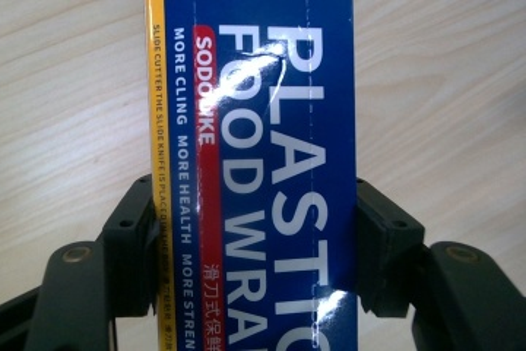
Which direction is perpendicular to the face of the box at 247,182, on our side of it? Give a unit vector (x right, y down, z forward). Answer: x=0.21, y=0.05, z=-0.98
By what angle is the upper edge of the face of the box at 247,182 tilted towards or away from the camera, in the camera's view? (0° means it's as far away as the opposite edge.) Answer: Towards by 4 degrees.
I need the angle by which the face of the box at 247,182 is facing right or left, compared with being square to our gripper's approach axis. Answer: Right by 4 degrees.
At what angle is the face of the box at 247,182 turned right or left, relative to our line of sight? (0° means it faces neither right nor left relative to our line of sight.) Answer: Right by 9 degrees.
